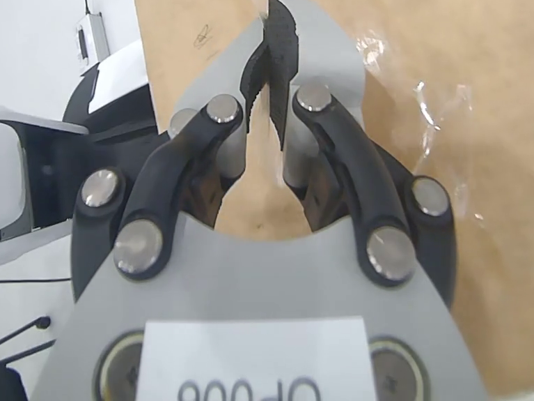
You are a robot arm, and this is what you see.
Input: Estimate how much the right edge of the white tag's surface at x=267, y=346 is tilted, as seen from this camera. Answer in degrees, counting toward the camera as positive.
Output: -1
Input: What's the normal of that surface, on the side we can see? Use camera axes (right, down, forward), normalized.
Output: x=0.02, y=-0.38, z=-0.92
